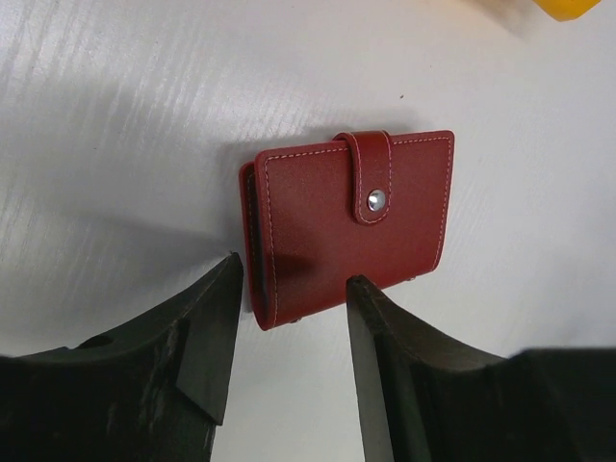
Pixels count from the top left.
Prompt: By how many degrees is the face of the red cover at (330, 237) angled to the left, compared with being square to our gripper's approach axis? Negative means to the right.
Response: -35

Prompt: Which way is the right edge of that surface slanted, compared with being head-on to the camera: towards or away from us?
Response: Away from us

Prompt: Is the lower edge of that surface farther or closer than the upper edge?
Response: Farther

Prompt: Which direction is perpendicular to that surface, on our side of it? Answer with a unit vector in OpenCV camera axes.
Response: [0.51, 0.28, -0.82]

